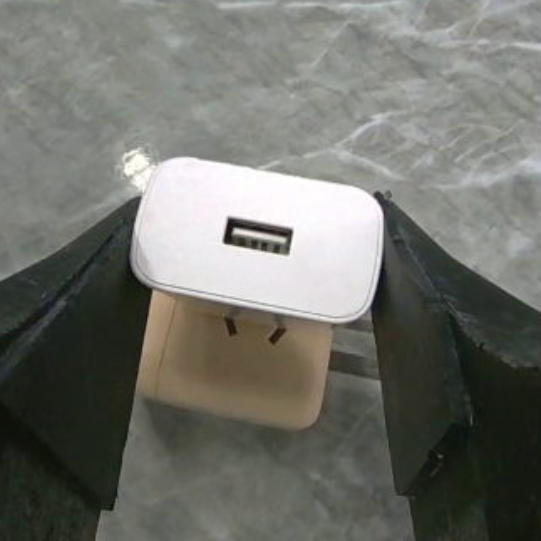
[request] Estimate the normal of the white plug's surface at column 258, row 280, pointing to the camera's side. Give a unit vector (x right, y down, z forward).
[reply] [0.01, -0.08, -1.00]
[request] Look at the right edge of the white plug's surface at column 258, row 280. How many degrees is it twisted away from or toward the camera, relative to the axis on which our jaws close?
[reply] 2 deg away from the camera
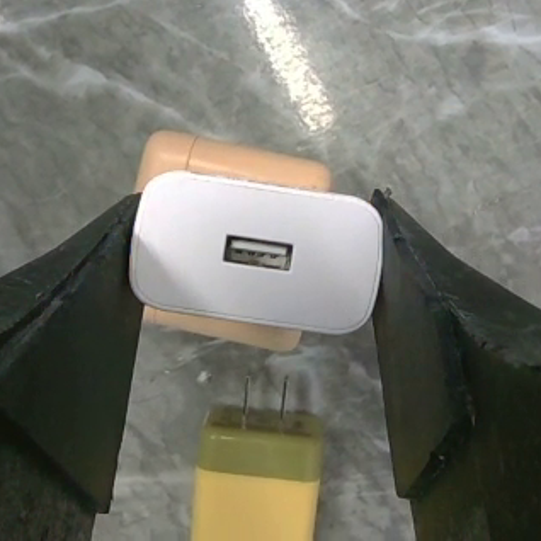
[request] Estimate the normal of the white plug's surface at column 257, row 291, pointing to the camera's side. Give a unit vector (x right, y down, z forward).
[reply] [0.01, 0.08, -1.00]
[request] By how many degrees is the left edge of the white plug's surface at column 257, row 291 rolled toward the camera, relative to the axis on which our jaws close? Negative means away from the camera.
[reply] 2
